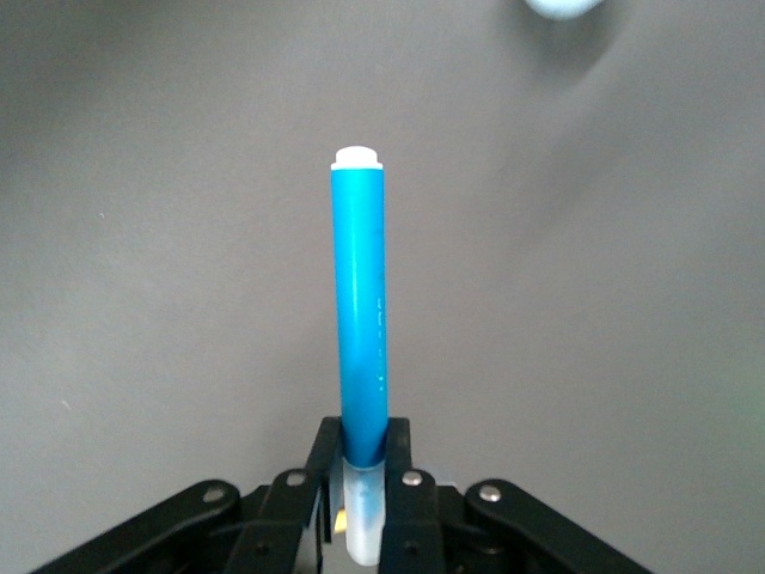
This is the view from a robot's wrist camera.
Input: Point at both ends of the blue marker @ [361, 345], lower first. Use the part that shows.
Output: [368, 565] and [355, 146]
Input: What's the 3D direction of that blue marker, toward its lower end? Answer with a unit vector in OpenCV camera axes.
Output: [0.02, 0.98, 0.19]
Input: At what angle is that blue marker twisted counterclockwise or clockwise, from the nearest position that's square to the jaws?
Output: 0 deg
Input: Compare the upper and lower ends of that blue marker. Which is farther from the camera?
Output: lower
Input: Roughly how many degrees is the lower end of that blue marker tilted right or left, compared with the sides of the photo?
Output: 2 deg right
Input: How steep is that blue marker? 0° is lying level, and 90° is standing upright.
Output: 3 deg
